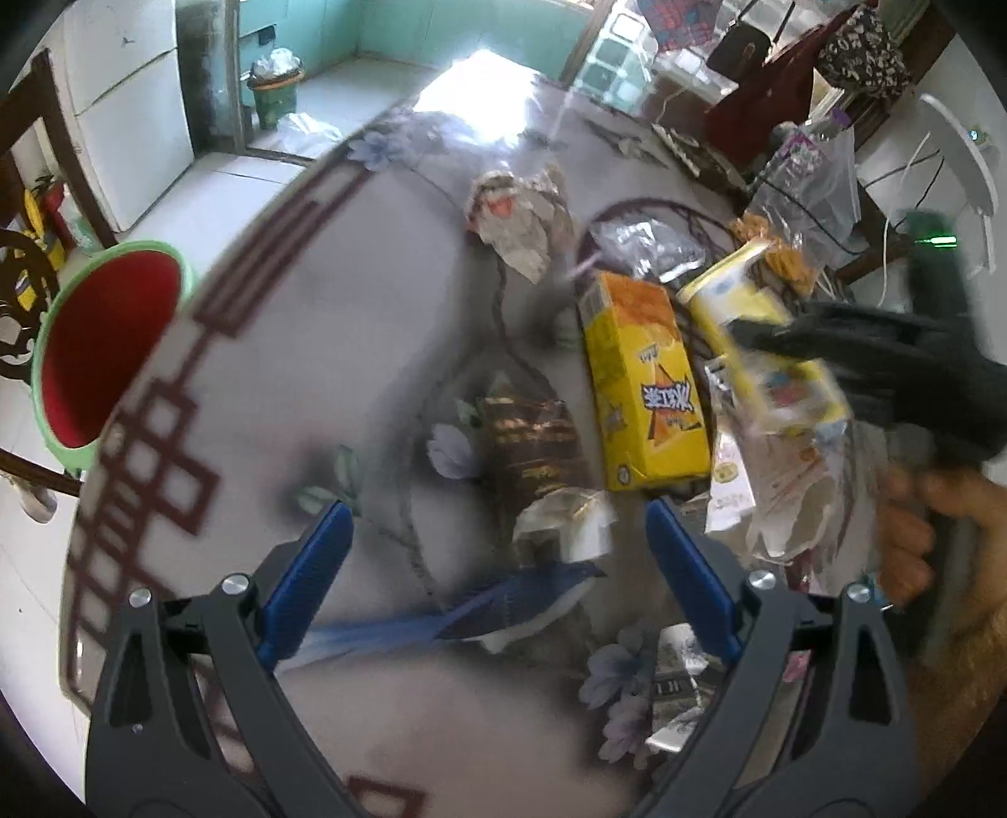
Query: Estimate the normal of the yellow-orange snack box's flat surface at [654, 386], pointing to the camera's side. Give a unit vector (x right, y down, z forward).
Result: (0.27, -0.35, -0.90)
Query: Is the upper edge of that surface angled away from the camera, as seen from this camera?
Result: yes
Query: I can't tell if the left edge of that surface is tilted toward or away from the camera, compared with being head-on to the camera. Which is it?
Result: toward the camera
